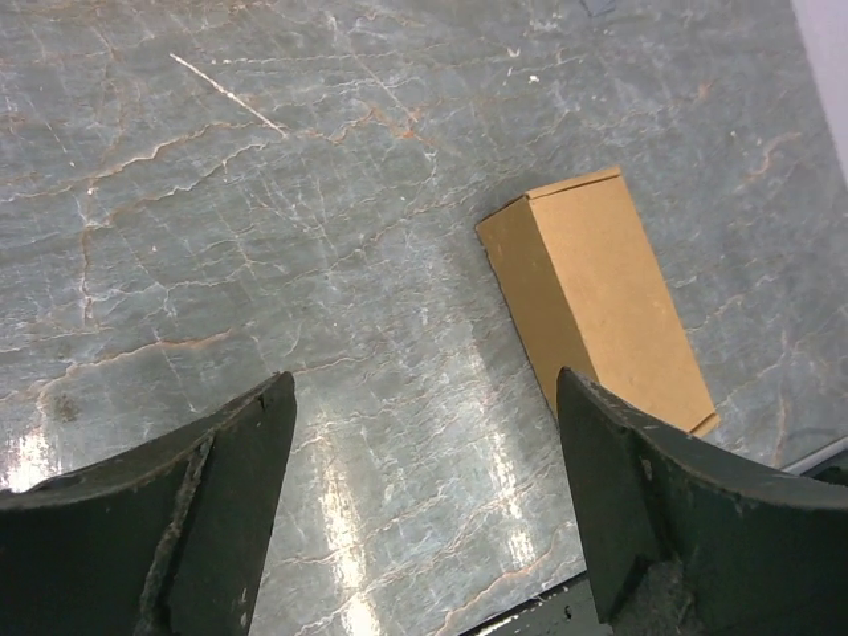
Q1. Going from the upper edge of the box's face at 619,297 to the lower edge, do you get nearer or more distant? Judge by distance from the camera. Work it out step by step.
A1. Normal (right, down, forward): (0.47, -0.18, -0.86)
Result: Nearer.

